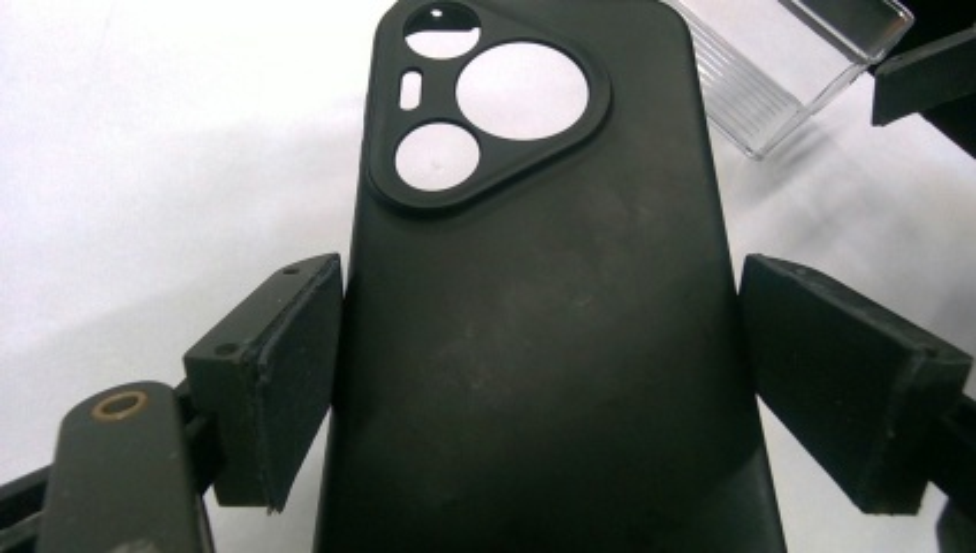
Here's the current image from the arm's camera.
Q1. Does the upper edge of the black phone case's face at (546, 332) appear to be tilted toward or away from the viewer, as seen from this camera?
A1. Away

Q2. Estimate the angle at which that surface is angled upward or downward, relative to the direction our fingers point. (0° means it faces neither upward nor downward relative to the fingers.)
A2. Up by 36 deg

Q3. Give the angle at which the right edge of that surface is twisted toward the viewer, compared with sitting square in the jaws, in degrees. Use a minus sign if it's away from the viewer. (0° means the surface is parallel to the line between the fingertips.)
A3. 2

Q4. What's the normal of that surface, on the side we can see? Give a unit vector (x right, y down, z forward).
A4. [-0.03, -0.32, -0.95]

